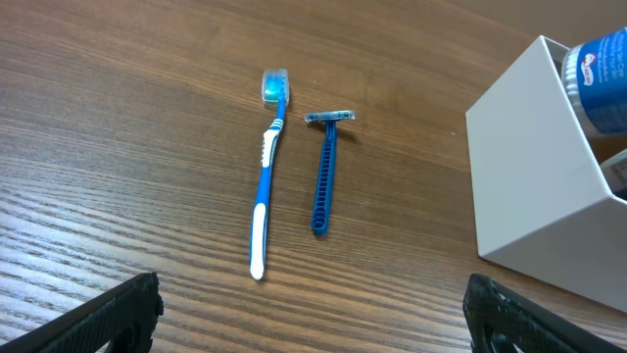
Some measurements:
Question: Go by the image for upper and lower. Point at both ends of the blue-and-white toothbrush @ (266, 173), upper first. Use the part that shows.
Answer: (282, 68) and (251, 279)

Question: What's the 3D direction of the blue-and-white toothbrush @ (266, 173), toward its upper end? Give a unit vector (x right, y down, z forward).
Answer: [0.04, -0.83, 0.55]

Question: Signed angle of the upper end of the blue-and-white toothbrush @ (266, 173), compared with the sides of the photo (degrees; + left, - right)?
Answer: -8

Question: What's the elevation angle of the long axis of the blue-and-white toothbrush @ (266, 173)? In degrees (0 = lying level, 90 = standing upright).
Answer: 2°.

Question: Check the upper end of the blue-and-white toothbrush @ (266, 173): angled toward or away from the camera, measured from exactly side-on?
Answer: Away.

